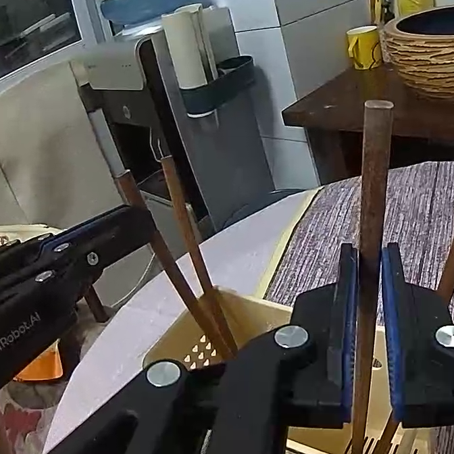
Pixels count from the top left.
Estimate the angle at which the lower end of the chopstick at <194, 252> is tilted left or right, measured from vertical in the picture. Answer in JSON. {"direction": "right", "degrees": 18}
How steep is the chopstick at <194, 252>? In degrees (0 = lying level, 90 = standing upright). 67 degrees
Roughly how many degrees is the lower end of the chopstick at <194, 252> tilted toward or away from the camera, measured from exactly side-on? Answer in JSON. {"direction": "away", "degrees": 12}
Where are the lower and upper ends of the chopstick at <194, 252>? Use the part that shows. <230, 346> and <167, 155>
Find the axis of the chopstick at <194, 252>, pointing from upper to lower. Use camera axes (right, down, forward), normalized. (0.28, 0.95, 0.15)
